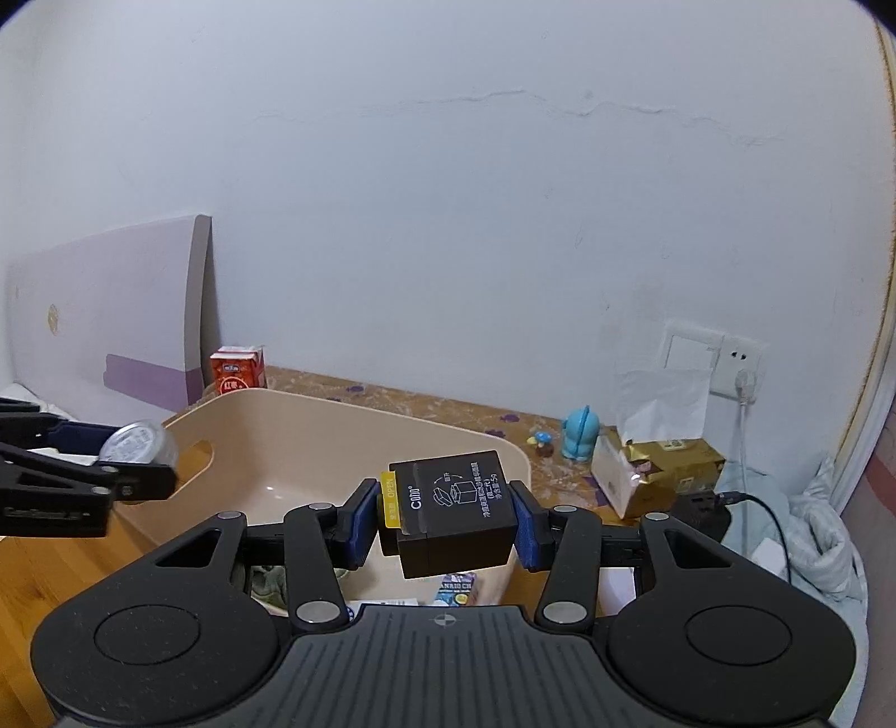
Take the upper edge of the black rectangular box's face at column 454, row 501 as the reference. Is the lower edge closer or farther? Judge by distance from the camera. Closer.
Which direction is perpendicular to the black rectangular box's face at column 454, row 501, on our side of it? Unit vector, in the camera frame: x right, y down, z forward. x=0.02, y=-0.77, z=-0.64
